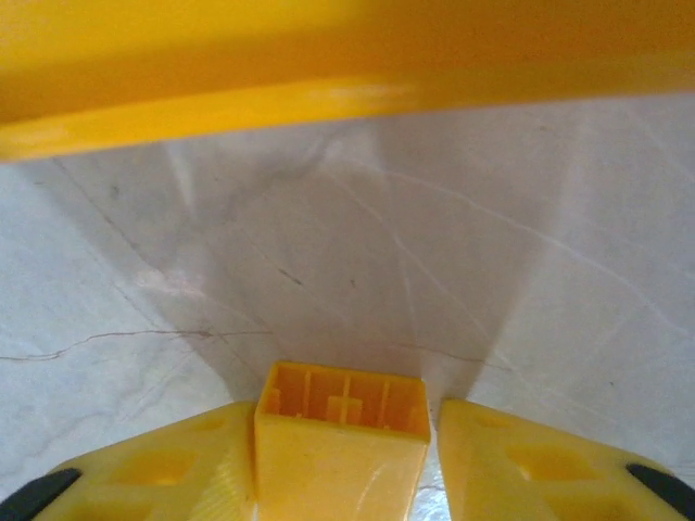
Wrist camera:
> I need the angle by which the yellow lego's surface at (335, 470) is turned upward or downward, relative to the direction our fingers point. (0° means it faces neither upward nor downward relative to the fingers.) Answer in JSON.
{"direction": "up", "degrees": 4}
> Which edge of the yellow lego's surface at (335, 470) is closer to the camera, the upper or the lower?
upper
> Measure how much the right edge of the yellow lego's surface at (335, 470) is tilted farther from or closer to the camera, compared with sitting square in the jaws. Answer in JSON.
{"direction": "closer", "degrees": 4}
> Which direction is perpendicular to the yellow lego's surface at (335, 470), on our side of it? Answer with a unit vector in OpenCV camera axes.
(-0.06, 0.37, -0.92)
